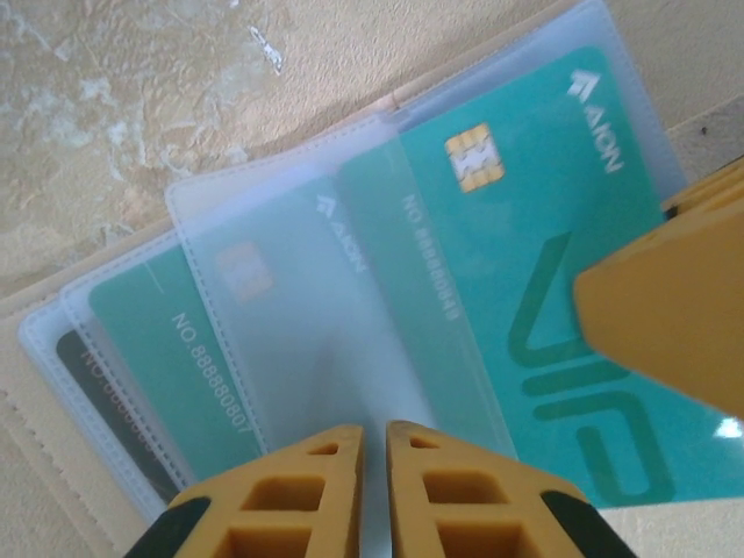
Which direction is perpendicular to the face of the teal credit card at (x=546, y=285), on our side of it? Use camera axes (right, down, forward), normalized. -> (-0.18, 0.07, -0.98)
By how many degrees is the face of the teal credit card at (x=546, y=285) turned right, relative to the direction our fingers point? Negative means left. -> -12
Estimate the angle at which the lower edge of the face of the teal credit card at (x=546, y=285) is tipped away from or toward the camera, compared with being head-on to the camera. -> away from the camera by 5°
